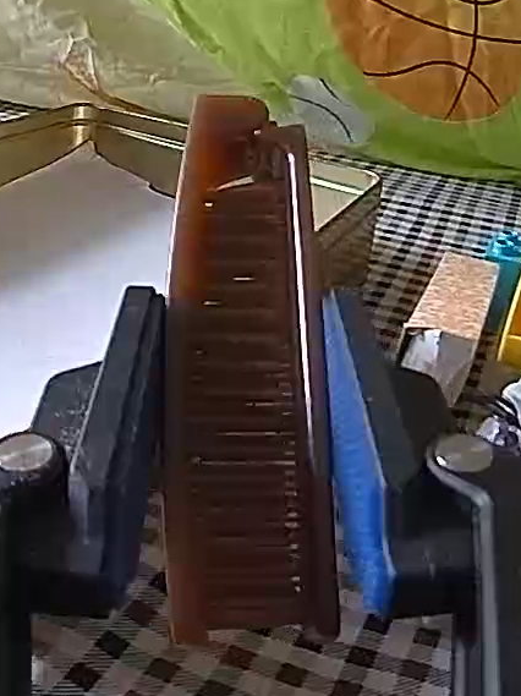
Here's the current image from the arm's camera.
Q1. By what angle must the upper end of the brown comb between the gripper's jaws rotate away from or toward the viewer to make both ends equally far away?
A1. Turn it toward the viewer by 23 degrees.

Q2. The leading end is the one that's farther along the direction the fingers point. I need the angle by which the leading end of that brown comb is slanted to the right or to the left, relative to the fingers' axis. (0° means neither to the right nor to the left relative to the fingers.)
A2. Left by 2 degrees.

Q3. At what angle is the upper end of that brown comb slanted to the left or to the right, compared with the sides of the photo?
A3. Left by 2 degrees.

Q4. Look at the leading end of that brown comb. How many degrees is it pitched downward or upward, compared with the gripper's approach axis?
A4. Up by 36 degrees.

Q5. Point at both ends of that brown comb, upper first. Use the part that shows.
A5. (238, 94) and (256, 641)

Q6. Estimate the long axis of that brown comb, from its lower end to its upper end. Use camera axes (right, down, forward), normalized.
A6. [-0.04, -0.93, 0.37]

